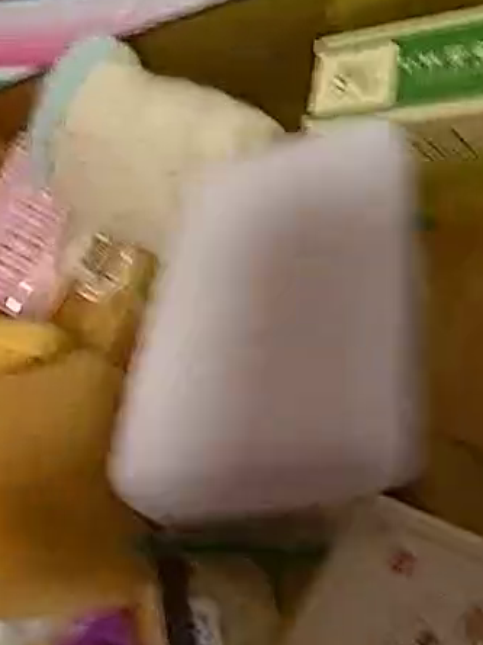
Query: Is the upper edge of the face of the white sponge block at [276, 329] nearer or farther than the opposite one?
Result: Farther
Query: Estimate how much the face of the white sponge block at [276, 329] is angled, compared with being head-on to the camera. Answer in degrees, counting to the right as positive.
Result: -26
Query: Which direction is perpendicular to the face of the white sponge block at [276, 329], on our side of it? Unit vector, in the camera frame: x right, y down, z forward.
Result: (-0.41, -0.49, -0.77)
